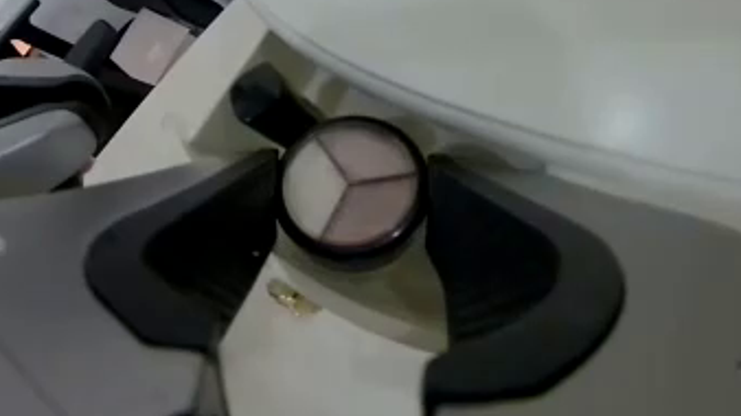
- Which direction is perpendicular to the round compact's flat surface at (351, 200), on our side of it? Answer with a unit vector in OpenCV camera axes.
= [0.05, -0.11, -0.99]
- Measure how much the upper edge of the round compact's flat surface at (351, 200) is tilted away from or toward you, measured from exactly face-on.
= away by 7 degrees
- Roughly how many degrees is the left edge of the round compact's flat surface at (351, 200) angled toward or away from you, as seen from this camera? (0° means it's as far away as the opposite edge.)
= 0 degrees
